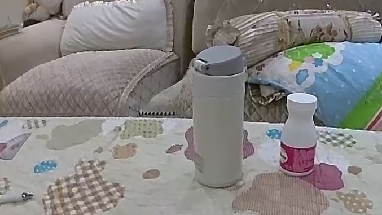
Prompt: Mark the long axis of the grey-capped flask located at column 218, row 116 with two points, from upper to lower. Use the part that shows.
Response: column 219, row 45 and column 218, row 188

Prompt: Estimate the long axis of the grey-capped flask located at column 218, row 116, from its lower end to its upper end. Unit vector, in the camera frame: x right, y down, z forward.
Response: [-0.03, -0.92, -0.40]

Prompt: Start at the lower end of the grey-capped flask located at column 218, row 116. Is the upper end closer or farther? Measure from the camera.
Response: closer

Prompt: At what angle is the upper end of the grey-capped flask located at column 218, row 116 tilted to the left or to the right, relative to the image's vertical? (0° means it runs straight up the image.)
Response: 1 deg to the right

